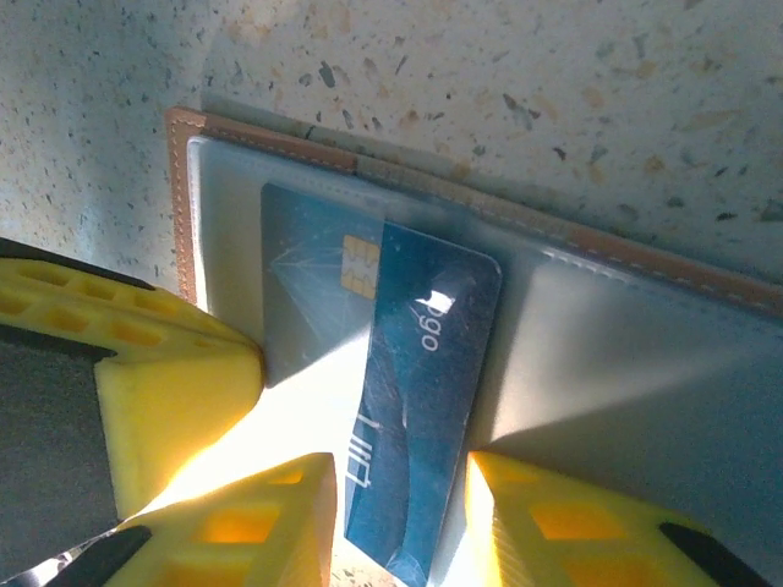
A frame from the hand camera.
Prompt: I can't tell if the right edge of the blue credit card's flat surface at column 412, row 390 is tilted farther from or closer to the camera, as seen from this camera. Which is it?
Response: closer

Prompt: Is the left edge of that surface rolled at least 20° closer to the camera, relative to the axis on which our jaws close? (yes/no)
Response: no

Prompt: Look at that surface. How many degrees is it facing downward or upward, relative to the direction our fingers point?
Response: up by 3°

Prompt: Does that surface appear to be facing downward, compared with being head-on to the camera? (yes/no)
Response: yes

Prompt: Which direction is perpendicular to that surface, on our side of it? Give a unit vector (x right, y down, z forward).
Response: (-0.56, 0.33, -0.76)

